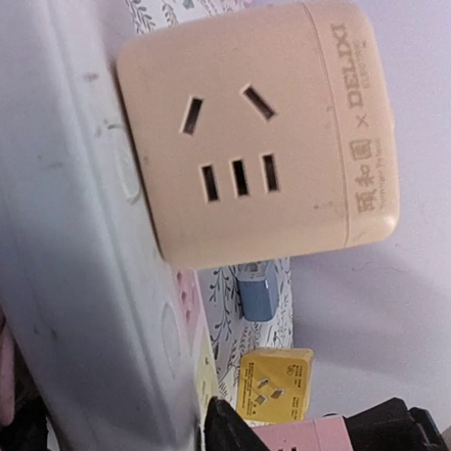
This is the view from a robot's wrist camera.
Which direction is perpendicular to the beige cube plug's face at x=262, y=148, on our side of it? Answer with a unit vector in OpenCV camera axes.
x=0.06, y=0.29, z=-0.95

